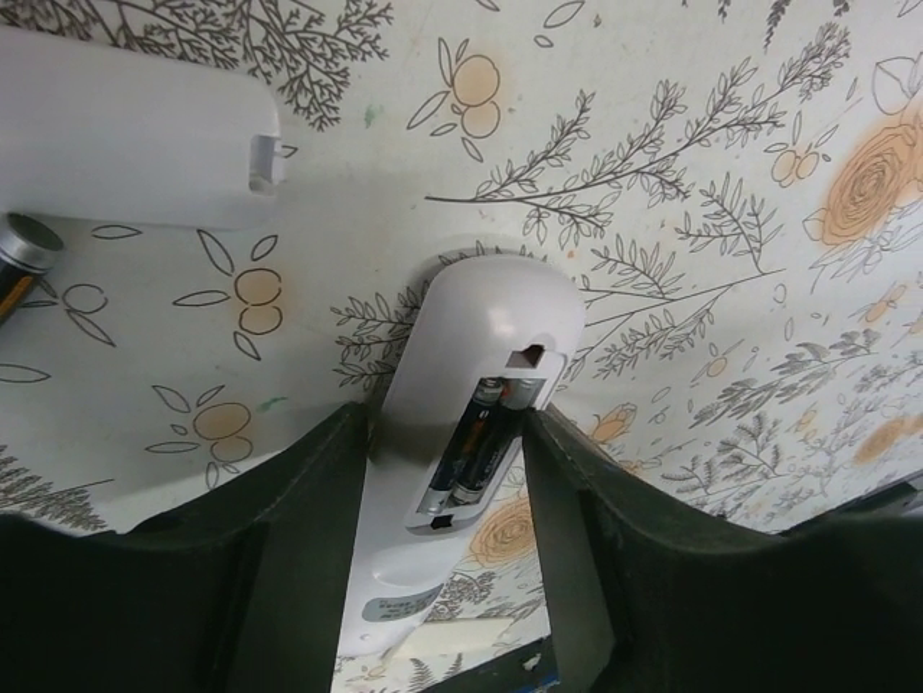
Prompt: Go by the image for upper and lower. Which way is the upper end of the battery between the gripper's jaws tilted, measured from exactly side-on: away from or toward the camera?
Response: toward

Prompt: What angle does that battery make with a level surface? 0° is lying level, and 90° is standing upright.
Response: 1 degree

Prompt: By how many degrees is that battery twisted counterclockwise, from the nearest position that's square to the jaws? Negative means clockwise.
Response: -24

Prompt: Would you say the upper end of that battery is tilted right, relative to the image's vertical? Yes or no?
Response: yes

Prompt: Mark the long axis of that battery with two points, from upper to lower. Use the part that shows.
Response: (497, 376) and (426, 515)

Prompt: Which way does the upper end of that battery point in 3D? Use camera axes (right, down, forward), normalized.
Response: x=0.39, y=-0.83, z=-0.40

